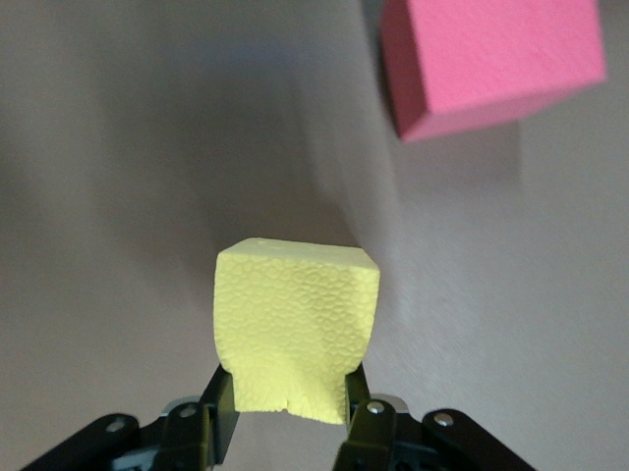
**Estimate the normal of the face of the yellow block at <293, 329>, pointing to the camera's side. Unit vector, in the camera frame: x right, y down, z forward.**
x=-0.07, y=0.11, z=-0.99

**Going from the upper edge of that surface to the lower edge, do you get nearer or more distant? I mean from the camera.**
more distant

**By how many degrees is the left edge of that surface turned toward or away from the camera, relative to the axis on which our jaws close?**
away from the camera by 4°

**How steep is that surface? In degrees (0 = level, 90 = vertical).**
2°

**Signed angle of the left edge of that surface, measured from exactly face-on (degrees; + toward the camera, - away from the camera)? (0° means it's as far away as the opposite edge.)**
-7

